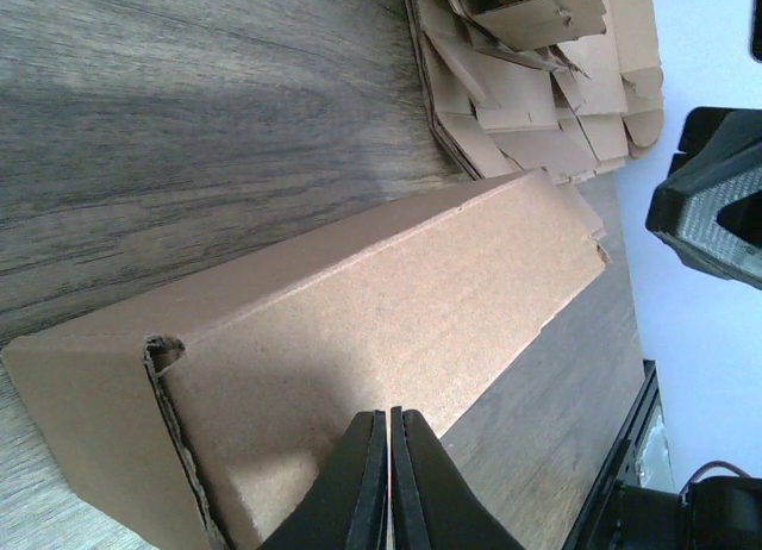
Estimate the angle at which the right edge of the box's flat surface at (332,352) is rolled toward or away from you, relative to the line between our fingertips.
44 degrees away from me
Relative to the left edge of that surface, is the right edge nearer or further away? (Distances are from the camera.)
further away
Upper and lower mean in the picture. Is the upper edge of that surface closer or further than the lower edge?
further
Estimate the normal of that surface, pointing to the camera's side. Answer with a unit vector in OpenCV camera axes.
[0.68, -0.27, -0.68]
